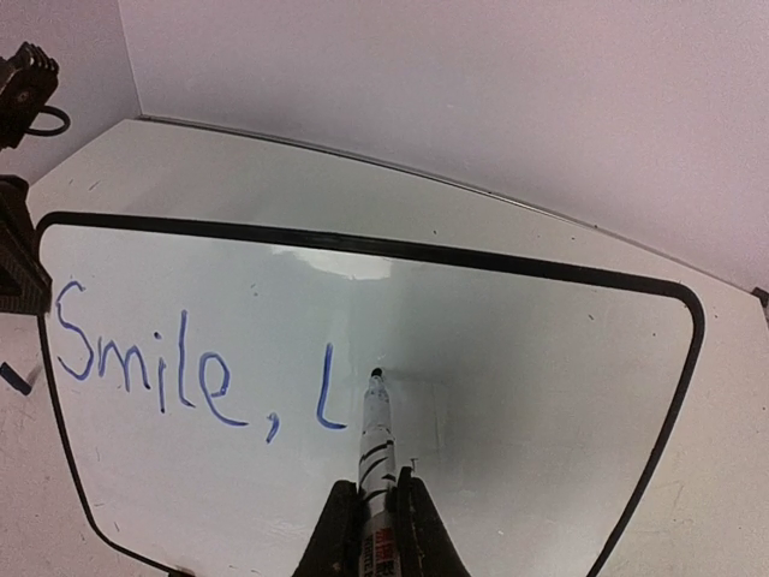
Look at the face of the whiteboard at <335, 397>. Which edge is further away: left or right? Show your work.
Normal (right, down, forward): [-0.09, 0.21, -0.97]
Result: Left
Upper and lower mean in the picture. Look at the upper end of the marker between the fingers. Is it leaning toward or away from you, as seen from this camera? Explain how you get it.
Ends: upper <376, 368>; lower <378, 576>
Axis, lower to upper (right, down, forward): [-0.02, -0.19, 0.98]
Result: Away
